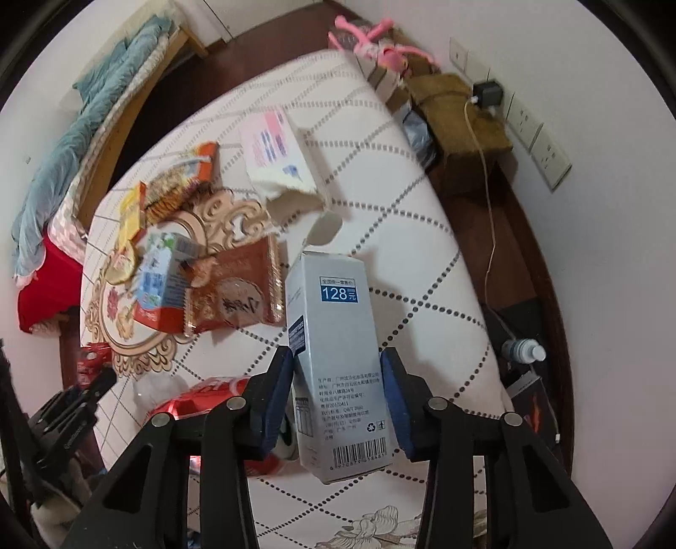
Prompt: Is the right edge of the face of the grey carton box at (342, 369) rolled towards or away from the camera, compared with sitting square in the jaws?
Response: Away.

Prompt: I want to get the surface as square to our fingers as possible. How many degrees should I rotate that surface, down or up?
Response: Turn it 40 degrees down.

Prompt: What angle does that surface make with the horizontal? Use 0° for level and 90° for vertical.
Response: 40 degrees.

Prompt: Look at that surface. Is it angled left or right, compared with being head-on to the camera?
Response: Right.

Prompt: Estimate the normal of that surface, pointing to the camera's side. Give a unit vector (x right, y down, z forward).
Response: (0.38, -0.44, -0.81)

